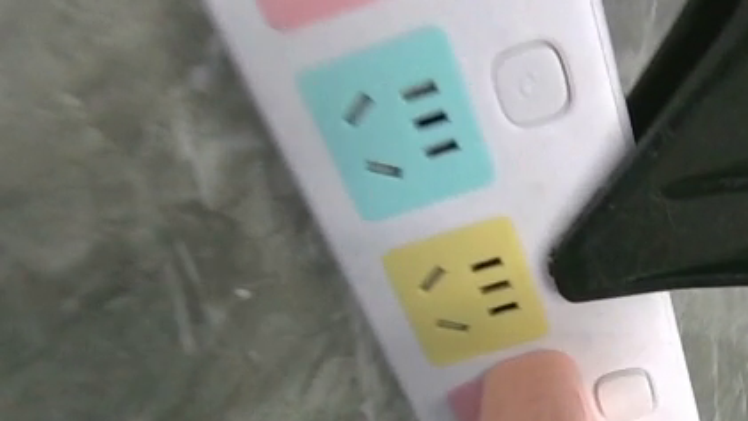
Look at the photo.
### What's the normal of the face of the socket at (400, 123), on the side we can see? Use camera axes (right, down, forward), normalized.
x=-0.19, y=0.31, z=-0.93

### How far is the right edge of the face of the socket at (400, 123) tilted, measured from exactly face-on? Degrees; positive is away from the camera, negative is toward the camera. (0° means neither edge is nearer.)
-9

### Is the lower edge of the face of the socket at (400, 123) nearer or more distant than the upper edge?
more distant

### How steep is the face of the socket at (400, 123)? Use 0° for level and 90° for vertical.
50°

